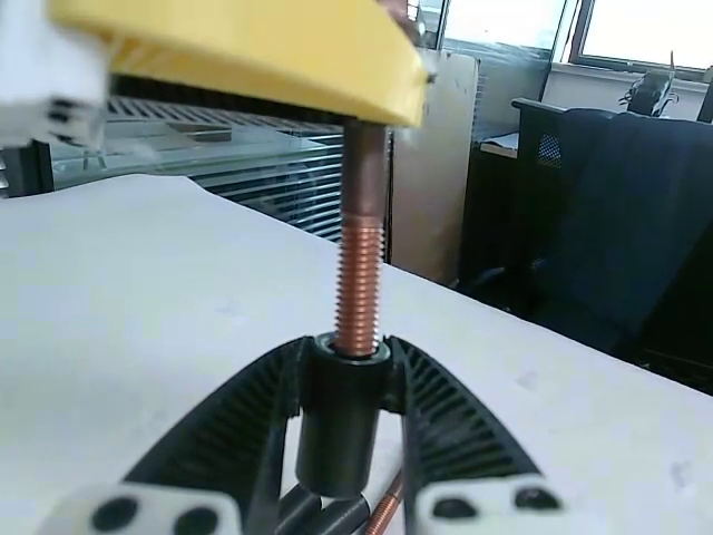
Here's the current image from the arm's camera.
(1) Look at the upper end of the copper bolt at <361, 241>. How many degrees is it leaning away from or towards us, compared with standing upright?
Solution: 5 degrees away from us
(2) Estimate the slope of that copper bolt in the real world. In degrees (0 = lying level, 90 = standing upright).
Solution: 83 degrees
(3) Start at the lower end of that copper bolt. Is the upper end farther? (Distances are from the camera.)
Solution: no
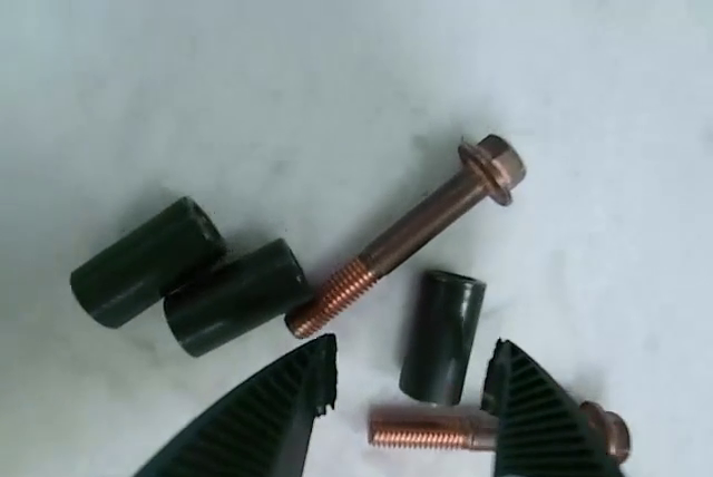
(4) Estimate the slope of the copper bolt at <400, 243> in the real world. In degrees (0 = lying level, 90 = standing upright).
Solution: 4 degrees
